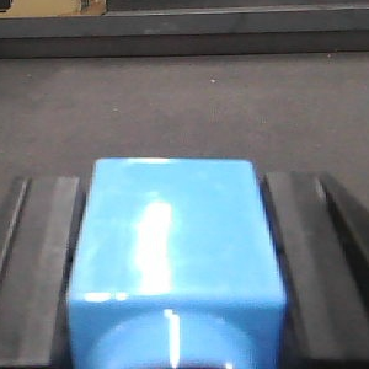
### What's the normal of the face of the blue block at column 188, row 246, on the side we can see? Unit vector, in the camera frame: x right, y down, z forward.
[0.01, -0.84, -0.55]

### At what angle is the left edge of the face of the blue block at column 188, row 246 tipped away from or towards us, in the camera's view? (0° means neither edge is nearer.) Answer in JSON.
{"direction": "towards", "degrees": 2}

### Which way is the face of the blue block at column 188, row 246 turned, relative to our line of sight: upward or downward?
Up.

